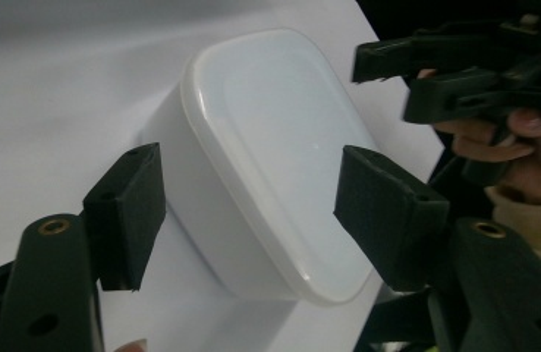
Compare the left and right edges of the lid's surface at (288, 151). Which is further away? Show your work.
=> Normal (right, down, forward): x=0.69, y=-0.28, z=-0.67
Result: the right edge
